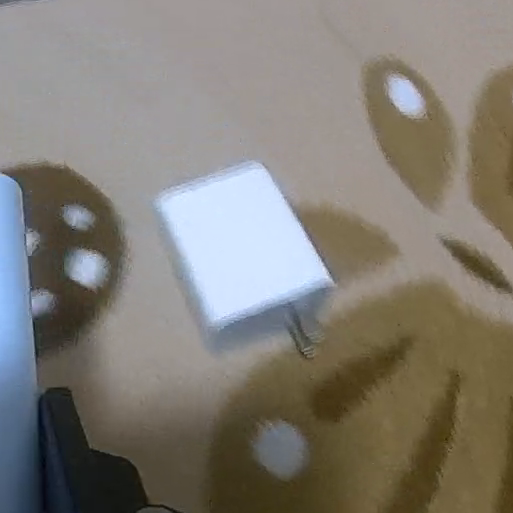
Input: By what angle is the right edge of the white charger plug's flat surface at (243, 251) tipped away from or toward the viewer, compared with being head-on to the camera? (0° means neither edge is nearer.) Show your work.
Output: Normal (right, down, forward): [0.06, -0.52, -0.85]
Result: 3° away.
